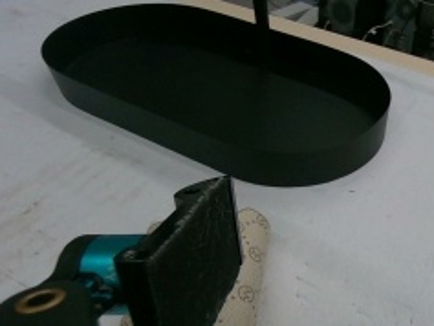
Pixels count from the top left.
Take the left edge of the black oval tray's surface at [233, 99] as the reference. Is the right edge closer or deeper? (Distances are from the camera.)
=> Closer
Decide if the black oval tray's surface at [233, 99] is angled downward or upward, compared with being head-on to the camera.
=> Up
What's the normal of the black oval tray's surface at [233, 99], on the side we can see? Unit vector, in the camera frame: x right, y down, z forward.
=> (-0.15, -0.76, -0.63)
